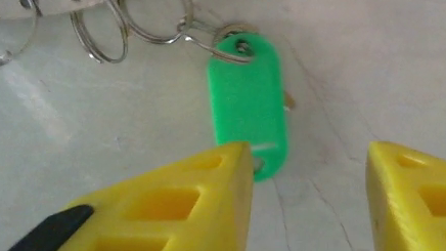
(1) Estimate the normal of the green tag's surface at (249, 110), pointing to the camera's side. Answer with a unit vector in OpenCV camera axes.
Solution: (0.03, 0.31, -0.95)
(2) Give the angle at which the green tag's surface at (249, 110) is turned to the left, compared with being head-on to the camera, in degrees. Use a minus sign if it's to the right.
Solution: -6
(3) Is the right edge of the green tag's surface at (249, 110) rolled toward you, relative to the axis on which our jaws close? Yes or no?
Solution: no
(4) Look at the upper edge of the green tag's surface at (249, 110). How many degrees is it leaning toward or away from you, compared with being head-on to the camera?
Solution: 16° toward
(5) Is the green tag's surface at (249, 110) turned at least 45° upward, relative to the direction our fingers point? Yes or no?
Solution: no
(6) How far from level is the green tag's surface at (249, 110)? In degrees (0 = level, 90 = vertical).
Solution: 4°
